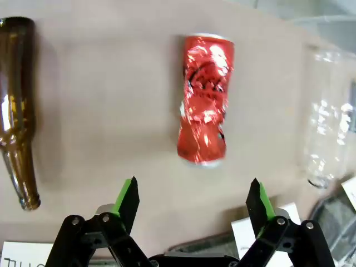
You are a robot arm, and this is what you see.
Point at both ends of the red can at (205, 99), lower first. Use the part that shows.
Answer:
(198, 164) and (210, 35)
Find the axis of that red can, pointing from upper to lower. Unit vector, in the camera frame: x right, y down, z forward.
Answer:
(-0.06, 0.95, 0.32)
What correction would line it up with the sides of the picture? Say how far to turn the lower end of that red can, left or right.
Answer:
turn it 5 degrees right
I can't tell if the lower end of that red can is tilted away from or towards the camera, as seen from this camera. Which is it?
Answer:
away
